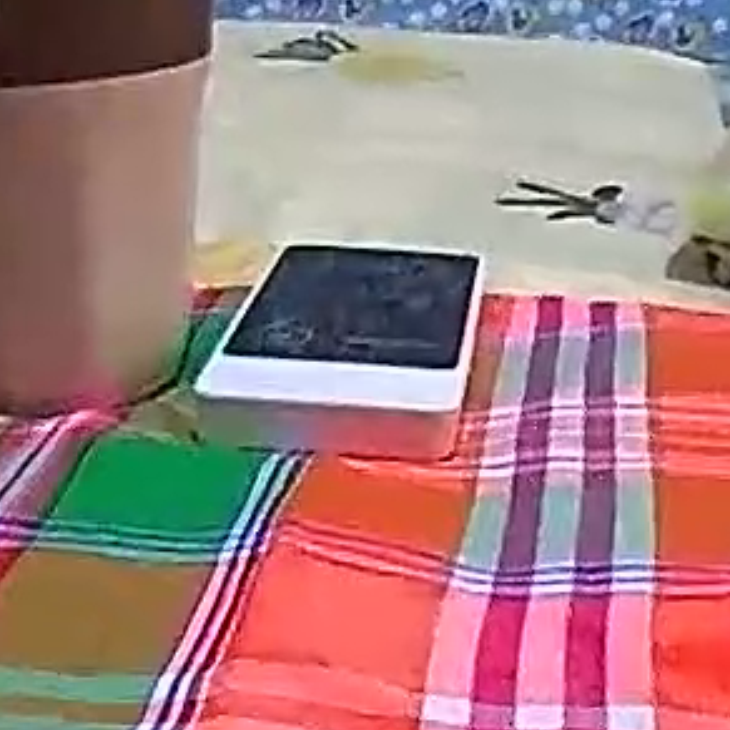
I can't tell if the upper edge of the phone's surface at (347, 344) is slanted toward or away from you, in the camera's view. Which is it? Away from me.
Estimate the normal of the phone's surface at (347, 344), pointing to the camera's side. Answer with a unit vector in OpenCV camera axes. [0.04, -0.93, -0.37]
